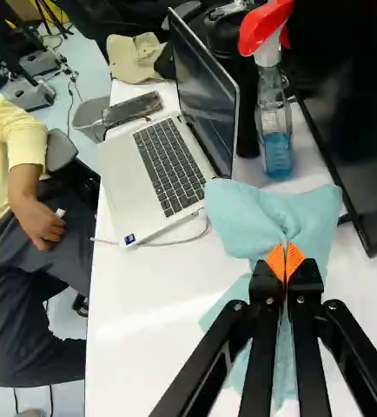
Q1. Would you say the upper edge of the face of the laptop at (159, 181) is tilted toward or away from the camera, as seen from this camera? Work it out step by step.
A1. Normal (right, down, forward): (-0.41, -0.46, -0.79)
Result: Away from the camera

